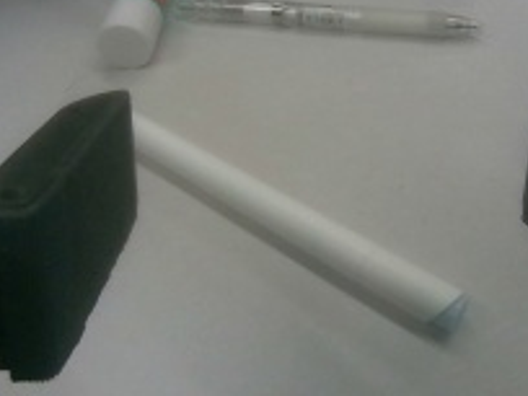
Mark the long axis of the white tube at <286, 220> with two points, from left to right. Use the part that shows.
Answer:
<128, 126> and <458, 321>
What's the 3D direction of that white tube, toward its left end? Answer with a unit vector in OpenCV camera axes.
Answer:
(-0.76, -0.43, 0.49)
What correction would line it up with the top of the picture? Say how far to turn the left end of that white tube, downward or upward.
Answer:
Turn it 31° downward
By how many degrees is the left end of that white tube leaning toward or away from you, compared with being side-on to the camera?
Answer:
29° away from me
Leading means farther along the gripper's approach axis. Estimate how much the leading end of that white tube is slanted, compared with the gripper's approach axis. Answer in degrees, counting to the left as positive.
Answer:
51
